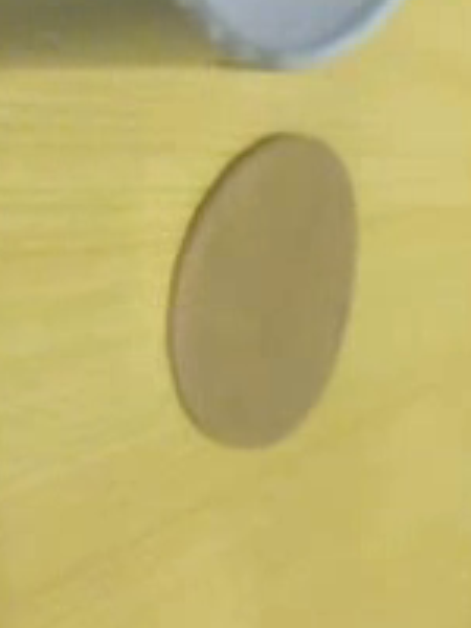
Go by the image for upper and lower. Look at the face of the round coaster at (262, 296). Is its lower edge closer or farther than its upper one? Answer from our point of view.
farther
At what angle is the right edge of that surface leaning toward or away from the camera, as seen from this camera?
away from the camera by 57 degrees
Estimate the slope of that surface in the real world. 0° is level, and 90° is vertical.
0 degrees
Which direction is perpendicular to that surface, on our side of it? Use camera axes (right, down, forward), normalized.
x=0.81, y=0.17, z=-0.56
